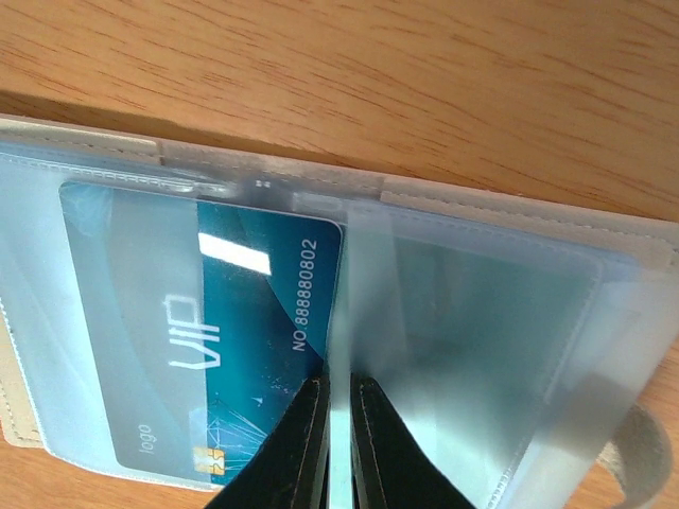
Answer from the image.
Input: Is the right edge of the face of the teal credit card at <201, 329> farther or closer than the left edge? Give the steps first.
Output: Normal (right, down, forward): x=-0.17, y=0.44, z=-0.88
Result: Closer.
